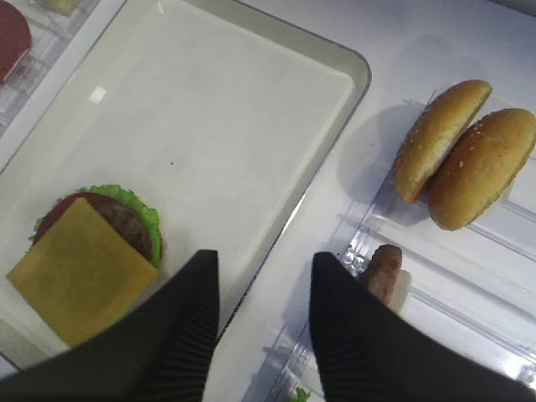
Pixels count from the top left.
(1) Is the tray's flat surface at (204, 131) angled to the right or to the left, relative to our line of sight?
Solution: Left
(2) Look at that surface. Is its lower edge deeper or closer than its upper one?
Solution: Closer
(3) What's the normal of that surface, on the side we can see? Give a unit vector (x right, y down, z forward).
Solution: (-0.15, -0.24, -0.96)
